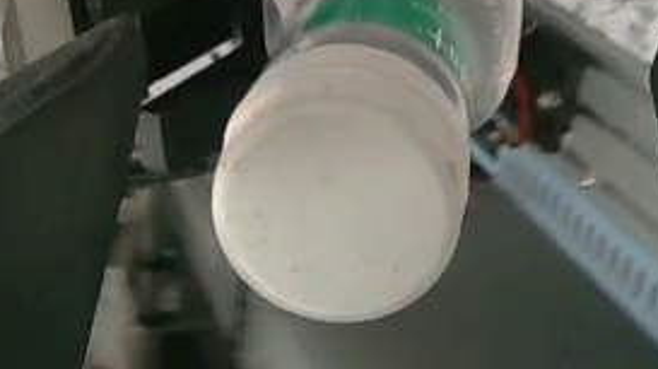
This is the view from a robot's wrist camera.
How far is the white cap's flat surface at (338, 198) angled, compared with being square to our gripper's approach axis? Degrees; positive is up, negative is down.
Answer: 38
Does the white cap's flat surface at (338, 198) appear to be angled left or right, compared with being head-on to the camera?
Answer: Left
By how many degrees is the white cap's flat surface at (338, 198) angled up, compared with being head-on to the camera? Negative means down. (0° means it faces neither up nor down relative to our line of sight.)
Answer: -28
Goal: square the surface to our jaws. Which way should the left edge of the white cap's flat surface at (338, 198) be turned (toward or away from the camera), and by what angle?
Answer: Turn it toward the camera by 5°
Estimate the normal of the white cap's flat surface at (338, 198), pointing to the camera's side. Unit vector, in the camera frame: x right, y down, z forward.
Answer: [-0.16, 0.45, -0.88]
